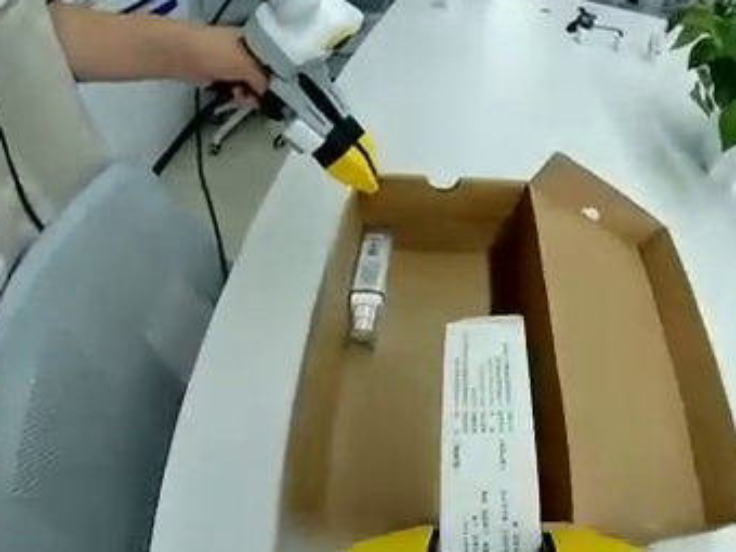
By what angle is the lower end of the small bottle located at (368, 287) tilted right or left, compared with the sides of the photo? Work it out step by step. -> Ends: lower (359, 344); upper (379, 230)
Result: 10 degrees left
